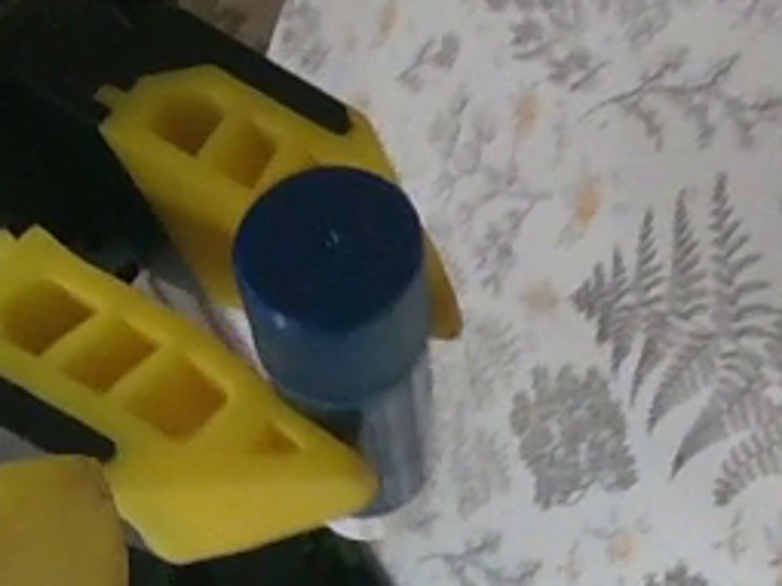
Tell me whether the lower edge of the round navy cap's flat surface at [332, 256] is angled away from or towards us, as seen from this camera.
Towards us
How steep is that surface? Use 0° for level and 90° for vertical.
57°
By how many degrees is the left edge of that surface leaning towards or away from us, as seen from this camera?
7° away from us
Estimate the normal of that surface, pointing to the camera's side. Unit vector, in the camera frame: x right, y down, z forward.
x=-0.07, y=-0.38, z=-0.92
